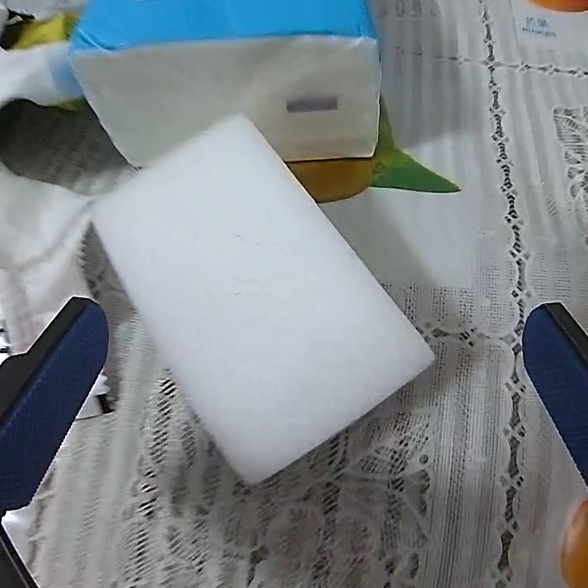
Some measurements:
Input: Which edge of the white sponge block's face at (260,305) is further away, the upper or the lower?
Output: Upper.
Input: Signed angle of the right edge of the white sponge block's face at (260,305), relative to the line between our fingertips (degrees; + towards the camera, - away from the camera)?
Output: 4
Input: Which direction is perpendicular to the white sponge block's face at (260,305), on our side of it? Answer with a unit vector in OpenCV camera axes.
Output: x=-0.10, y=-0.20, z=-0.97
